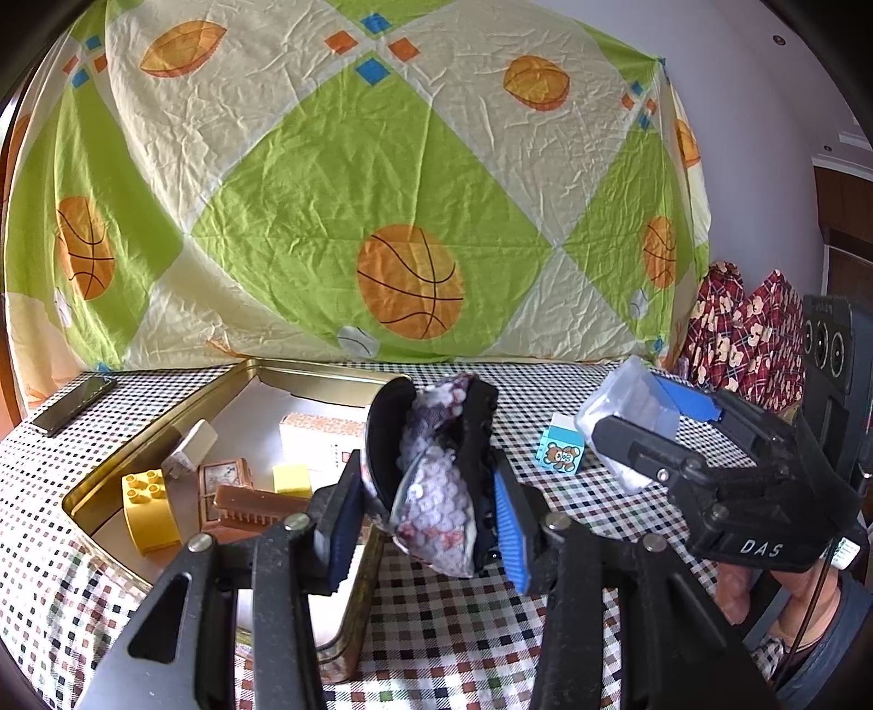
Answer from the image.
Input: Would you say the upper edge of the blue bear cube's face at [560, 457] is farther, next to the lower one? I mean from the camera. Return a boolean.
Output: false
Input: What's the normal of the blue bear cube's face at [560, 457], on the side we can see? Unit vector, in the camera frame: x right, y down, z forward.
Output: x=-0.40, y=0.21, z=-0.89
